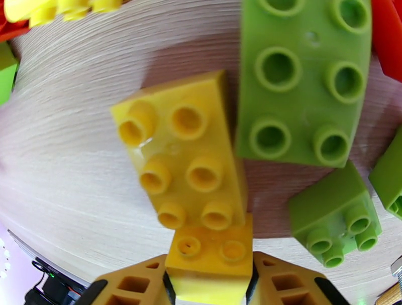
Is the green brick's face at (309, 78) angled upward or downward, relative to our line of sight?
downward
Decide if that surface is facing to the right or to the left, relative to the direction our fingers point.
to the left
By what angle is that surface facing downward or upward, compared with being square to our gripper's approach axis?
4° downward
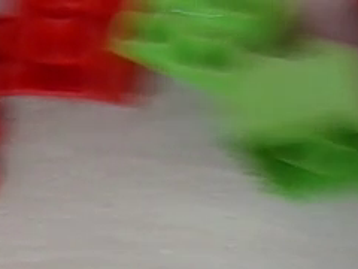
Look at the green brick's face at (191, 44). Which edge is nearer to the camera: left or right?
the right edge
